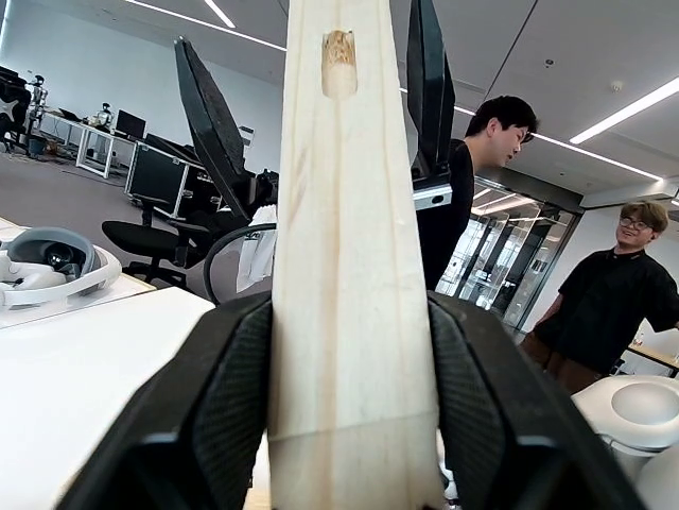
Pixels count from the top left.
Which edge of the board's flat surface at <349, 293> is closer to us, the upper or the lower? The lower edge.
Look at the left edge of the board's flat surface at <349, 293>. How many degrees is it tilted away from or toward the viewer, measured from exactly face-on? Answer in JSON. {"direction": "away", "degrees": 1}
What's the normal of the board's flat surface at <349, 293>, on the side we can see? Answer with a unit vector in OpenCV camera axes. [-0.05, -0.42, -0.91]
